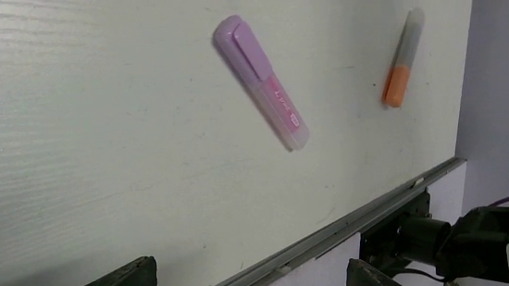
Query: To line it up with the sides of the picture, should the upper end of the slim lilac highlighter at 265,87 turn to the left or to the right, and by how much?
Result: Turn it 32° right.
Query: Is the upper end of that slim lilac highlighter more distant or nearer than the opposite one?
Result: Nearer.
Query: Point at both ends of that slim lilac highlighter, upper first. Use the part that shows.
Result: 223,20 and 303,147
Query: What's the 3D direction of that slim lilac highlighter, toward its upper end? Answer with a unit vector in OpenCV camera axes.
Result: x=-0.50, y=-0.64, z=-0.58
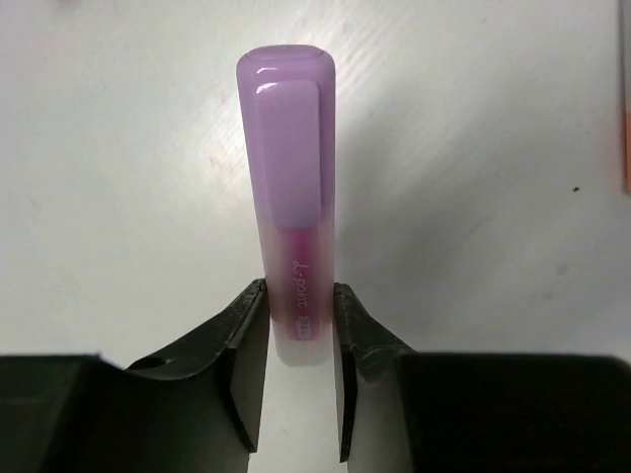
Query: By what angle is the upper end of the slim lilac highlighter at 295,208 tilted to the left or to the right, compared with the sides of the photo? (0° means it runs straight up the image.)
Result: 4° left.
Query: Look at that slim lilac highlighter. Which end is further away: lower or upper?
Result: Lower.
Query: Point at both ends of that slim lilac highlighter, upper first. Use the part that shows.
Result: 285,45 and 306,360
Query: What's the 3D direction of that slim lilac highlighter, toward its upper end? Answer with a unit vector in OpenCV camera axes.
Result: x=-0.03, y=-0.81, z=-0.59
